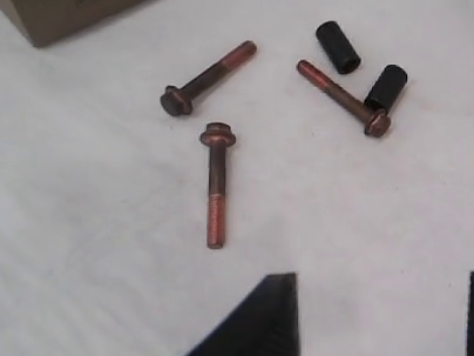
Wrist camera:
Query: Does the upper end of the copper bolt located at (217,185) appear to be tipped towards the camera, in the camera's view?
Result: No
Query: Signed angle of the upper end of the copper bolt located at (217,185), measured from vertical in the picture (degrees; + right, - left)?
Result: 1
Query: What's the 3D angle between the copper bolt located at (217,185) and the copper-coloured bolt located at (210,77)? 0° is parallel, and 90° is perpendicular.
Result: 42°
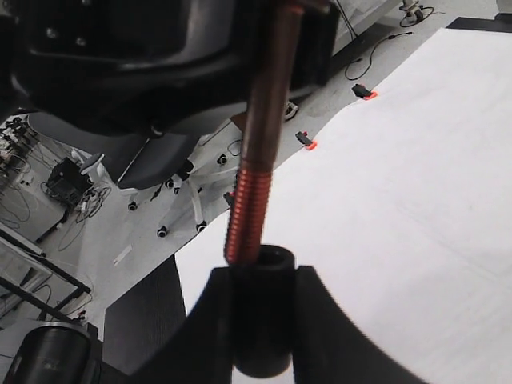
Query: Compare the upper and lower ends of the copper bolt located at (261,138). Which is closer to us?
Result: Upper
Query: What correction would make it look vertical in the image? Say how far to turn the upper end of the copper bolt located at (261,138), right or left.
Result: Turn it 11° left
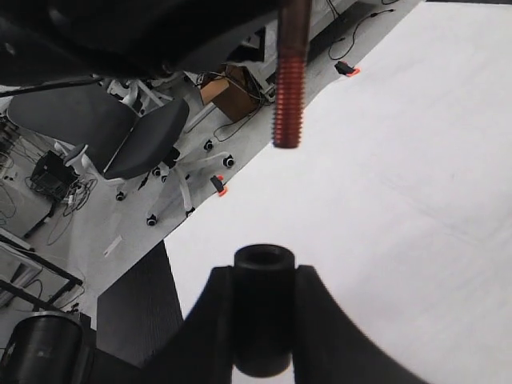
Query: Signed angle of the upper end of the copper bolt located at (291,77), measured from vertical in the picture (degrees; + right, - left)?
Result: 3
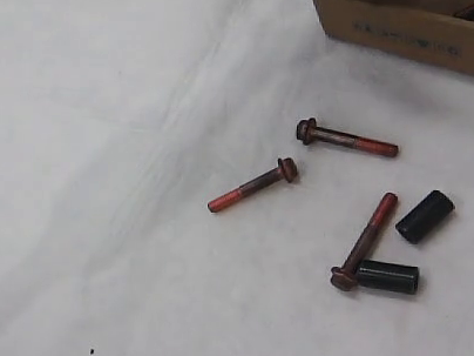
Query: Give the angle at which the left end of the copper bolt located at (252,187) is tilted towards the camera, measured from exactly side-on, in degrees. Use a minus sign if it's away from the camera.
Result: -13
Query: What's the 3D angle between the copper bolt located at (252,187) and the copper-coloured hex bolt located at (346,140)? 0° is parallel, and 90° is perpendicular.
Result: 43°
